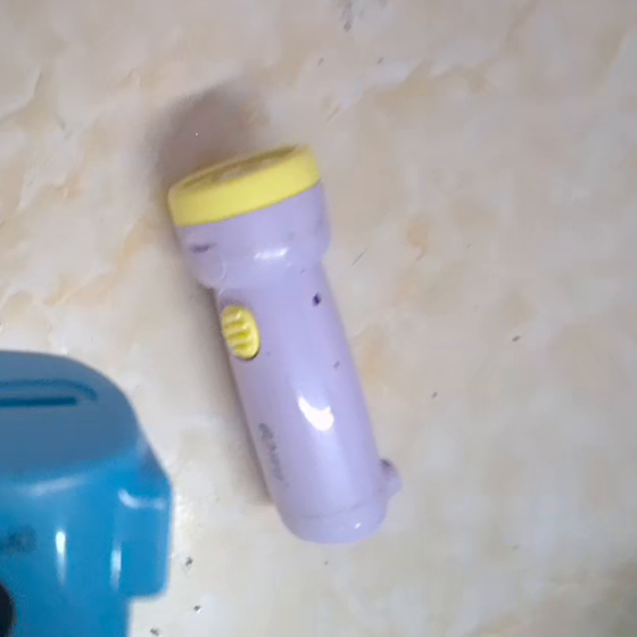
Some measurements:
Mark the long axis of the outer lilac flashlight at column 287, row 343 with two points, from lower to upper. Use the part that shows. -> column 340, row 543 and column 237, row 159
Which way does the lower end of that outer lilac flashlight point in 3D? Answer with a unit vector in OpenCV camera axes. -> (0.22, 0.92, 0.34)
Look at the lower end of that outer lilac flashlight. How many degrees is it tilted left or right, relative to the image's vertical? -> 15 deg right
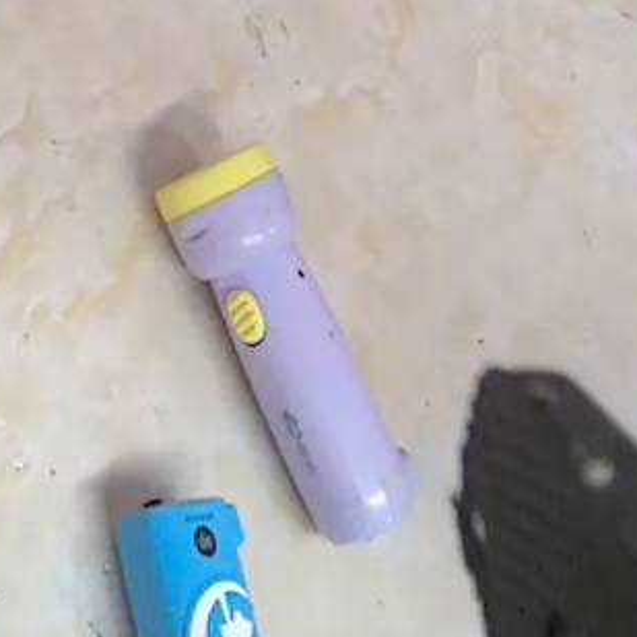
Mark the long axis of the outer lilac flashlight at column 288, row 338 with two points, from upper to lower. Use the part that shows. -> column 204, row 165 and column 383, row 532
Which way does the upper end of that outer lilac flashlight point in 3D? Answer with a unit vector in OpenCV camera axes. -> (-0.45, -0.88, -0.13)
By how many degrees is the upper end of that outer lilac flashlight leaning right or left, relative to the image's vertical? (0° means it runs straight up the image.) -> 26 deg left
